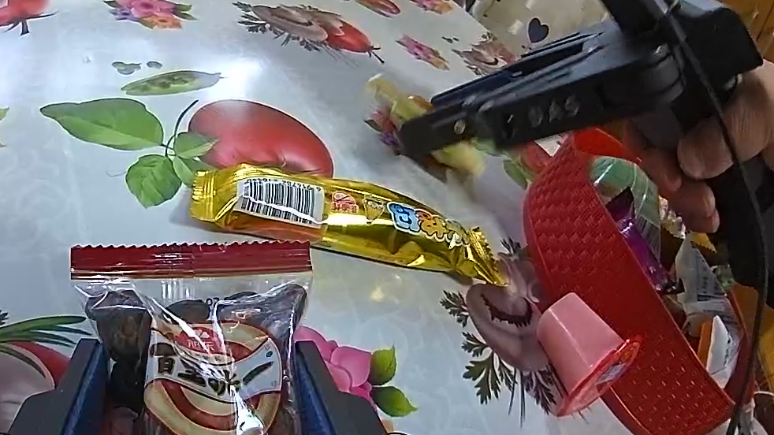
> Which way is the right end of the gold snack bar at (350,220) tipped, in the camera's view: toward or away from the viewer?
Away from the viewer
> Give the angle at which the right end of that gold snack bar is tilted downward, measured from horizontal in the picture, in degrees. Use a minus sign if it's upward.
13
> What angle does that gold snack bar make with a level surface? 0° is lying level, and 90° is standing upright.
2°
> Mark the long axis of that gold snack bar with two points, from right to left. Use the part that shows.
(506,260) and (191,184)
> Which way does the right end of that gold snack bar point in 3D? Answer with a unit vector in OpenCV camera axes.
x=0.81, y=0.20, z=0.55
